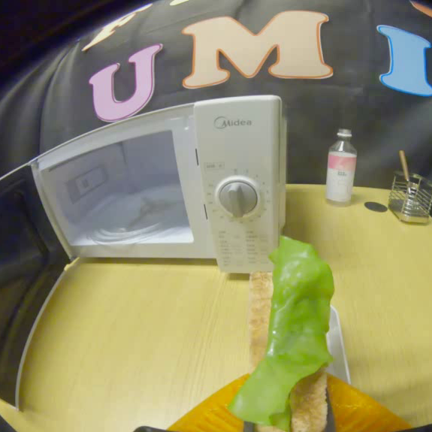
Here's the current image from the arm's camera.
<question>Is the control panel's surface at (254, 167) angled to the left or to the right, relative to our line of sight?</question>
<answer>To the left</answer>
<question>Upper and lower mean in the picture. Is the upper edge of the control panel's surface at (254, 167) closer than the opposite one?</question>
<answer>Yes</answer>
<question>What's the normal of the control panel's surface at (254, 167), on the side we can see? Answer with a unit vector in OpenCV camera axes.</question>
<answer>[-0.29, 0.44, -0.85]</answer>
